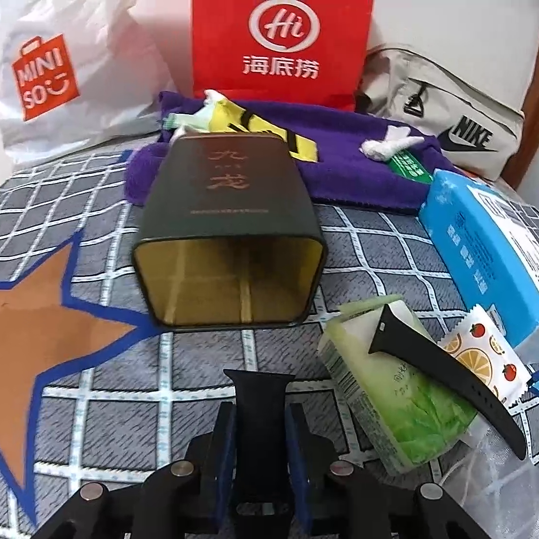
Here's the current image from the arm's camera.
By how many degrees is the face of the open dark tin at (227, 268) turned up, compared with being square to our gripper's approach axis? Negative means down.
-44
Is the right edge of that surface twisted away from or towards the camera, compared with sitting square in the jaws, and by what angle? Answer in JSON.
{"direction": "away", "degrees": 5}
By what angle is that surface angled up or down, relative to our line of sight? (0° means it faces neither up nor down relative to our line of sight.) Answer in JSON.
{"direction": "down", "degrees": 46}
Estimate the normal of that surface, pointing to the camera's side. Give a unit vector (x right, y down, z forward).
[0.10, 0.72, -0.68]
